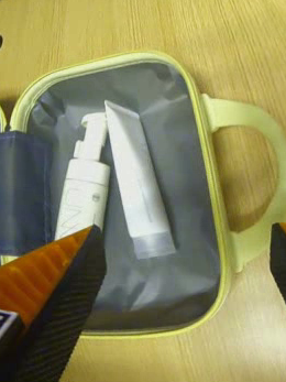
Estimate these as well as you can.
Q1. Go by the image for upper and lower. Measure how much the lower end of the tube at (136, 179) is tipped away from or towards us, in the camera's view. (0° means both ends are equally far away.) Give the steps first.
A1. Ends: lower (157, 258); upper (118, 100)
Axis, upper to lower (right, down, forward): (0.21, 0.96, -0.18)
Result: Towards by 13°.

